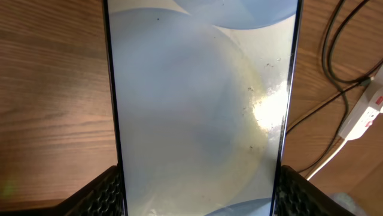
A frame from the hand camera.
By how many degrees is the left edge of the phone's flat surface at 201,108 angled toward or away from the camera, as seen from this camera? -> Toward the camera by 4°.
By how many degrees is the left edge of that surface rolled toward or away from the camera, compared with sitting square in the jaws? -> Toward the camera by 1°.
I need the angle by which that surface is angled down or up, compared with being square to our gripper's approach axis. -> Up by 10°.
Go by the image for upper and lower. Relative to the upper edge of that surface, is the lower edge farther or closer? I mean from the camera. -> Farther.
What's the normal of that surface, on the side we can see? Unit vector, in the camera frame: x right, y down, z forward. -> [0.02, 0.28, -0.96]
